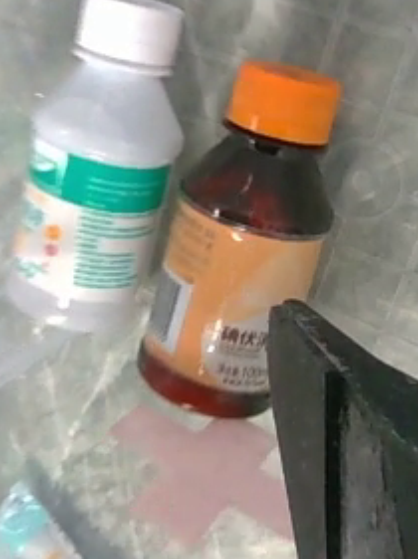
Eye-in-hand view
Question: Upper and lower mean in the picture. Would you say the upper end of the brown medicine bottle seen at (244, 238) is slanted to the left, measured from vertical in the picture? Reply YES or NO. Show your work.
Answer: Ends: upper (295, 66); lower (193, 409)
Result: NO

